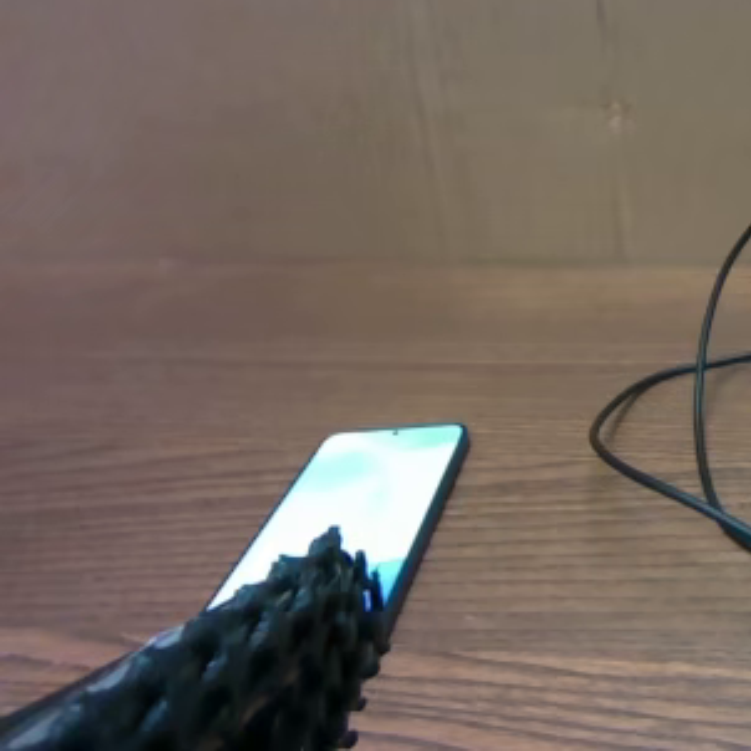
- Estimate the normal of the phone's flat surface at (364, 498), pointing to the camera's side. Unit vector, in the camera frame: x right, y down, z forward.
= (-0.26, -0.85, -0.46)
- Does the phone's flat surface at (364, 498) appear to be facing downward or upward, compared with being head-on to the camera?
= Up.
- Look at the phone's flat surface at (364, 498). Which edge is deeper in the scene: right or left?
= Left.
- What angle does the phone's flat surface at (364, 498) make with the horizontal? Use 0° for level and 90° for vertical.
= 2°.
